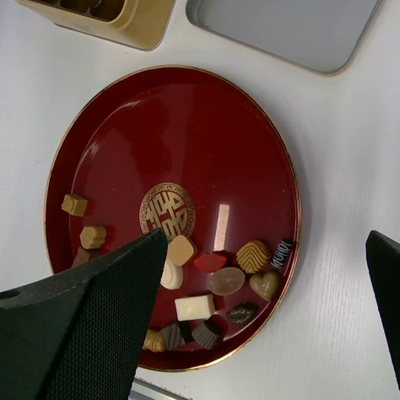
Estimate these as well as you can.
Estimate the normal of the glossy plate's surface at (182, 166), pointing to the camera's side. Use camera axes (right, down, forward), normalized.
(-0.52, -0.02, -0.86)
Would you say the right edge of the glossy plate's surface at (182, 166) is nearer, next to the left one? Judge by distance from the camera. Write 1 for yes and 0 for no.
1
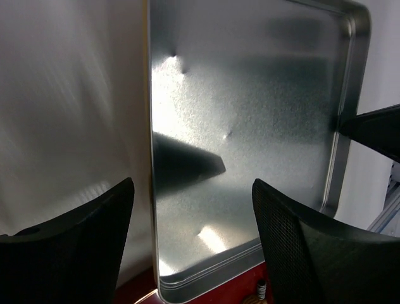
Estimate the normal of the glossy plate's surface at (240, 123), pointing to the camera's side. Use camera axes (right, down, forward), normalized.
(0.47, 0.32, -0.82)
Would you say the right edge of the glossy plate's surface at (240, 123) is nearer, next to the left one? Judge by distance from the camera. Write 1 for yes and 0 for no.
0
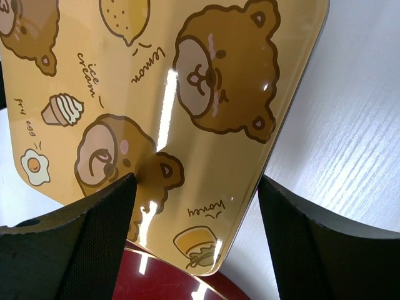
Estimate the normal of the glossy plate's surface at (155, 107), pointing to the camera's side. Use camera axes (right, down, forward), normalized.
(-0.37, 0.33, -0.87)
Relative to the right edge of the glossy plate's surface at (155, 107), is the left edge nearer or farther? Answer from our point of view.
farther
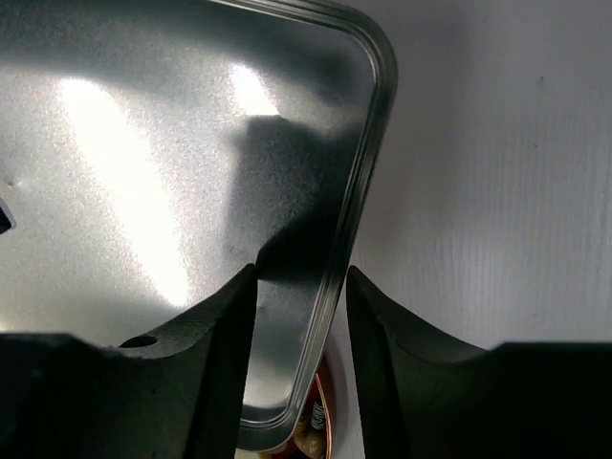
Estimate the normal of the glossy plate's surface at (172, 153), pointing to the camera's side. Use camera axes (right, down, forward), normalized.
(-0.14, 0.36, -0.92)
